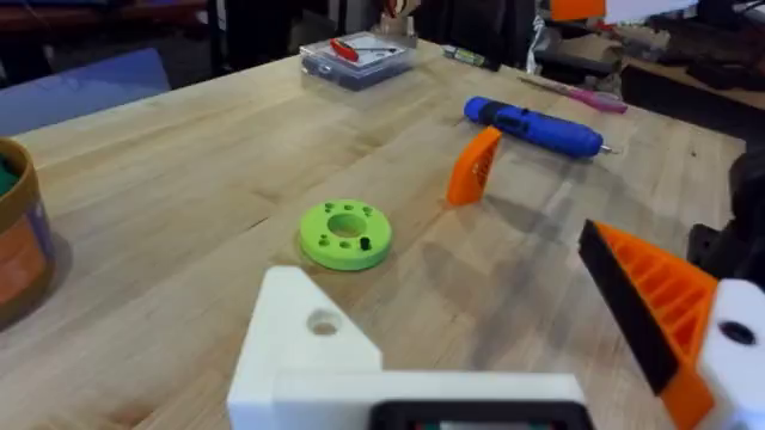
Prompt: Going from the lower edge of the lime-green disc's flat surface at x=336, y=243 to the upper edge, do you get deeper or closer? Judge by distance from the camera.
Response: deeper

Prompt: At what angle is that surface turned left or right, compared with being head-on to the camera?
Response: 4° right

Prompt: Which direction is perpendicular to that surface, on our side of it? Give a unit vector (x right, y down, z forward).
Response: (0.12, -0.78, -0.61)

